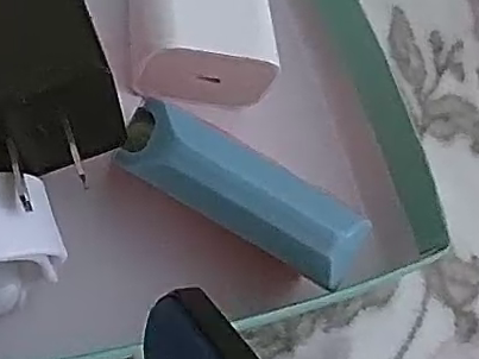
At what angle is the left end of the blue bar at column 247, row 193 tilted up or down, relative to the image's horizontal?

31° up

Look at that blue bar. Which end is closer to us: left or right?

Left

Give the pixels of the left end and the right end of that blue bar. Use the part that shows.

column 130, row 125 and column 362, row 262

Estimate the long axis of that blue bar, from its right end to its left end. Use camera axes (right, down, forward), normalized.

(-0.85, -0.48, -0.21)

